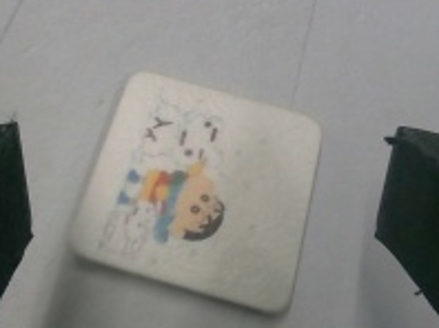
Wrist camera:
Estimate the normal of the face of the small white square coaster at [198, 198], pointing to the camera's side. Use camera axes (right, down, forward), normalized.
[0.18, -0.41, -0.89]
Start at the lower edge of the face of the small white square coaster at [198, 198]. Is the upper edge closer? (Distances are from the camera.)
No.
